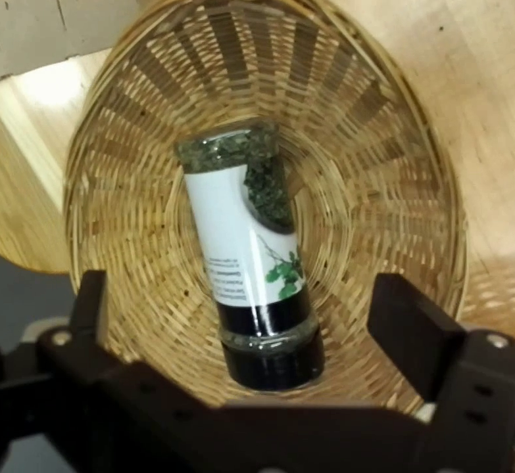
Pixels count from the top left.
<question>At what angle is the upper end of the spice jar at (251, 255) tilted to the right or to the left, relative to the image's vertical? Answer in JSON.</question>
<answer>{"direction": "left", "degrees": 13}</answer>
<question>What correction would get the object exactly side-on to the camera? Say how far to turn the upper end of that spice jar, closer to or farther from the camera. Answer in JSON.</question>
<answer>{"turn": "farther", "degrees": 18}</answer>
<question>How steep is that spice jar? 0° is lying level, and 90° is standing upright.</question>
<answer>0°</answer>
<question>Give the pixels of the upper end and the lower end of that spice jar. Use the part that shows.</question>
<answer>(222, 126) and (282, 389)</answer>
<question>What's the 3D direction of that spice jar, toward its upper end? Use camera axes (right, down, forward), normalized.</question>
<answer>[-0.21, -0.95, -0.25]</answer>
